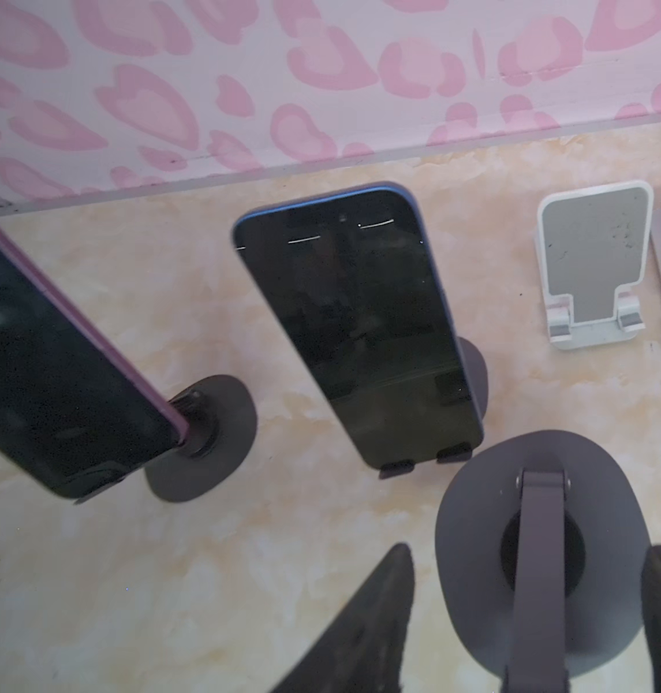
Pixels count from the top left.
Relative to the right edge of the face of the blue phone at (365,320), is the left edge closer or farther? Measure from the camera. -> farther
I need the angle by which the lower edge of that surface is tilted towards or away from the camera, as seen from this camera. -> 33 degrees away
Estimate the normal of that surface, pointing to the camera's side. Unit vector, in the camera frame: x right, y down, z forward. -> [-0.22, 0.59, -0.78]
